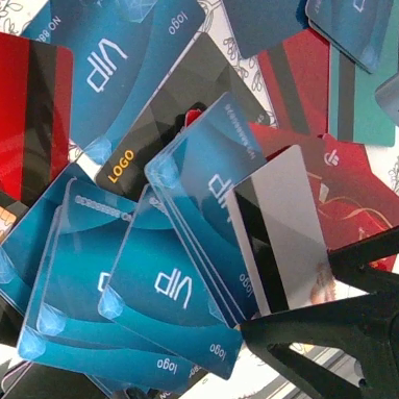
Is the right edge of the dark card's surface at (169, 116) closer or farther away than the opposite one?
farther away
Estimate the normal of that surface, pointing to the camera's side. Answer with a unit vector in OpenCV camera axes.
x=0.69, y=-0.06, z=-0.72
